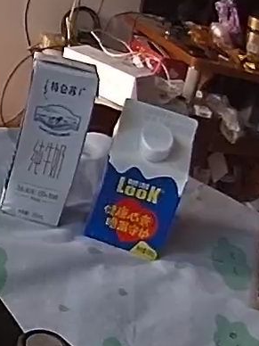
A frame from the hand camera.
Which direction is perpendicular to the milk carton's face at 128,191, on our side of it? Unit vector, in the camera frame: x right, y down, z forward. (-0.02, 0.36, -0.93)
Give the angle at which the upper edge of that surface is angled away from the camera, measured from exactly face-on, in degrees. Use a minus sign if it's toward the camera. -23
